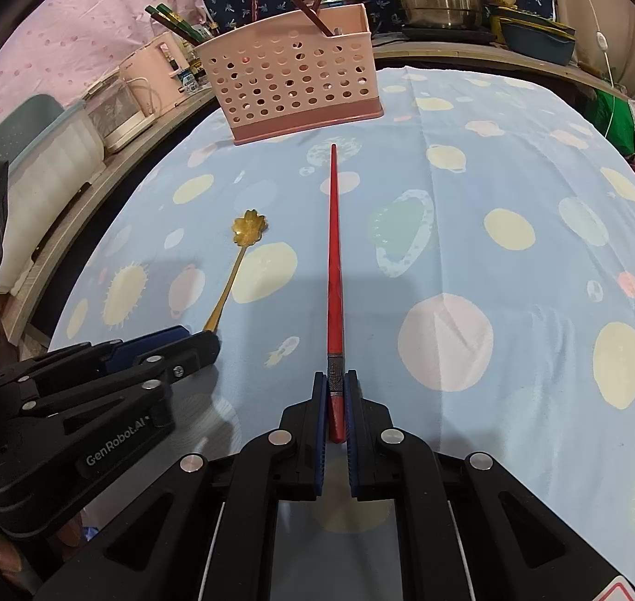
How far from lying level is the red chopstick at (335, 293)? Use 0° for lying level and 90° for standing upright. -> 1 degree.
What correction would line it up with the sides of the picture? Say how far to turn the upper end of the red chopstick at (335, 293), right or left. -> Turn it right by 1 degree.
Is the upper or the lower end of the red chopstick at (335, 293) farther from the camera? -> Upper.
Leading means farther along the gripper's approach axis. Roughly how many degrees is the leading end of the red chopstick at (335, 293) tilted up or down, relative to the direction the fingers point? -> Up by 43 degrees.
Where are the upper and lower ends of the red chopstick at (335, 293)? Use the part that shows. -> (333, 144) and (336, 442)
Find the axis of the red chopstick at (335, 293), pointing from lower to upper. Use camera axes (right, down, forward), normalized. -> x=0.02, y=-0.83, z=0.56
